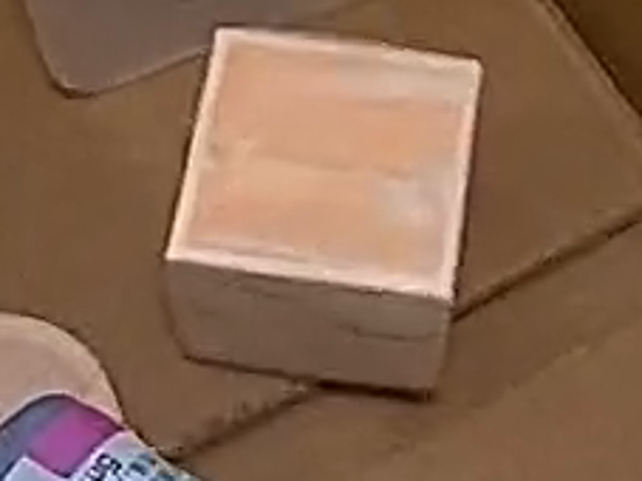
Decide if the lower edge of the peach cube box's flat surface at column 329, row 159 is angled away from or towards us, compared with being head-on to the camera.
towards us
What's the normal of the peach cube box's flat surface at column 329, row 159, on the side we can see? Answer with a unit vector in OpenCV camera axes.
(-0.03, -0.42, -0.91)
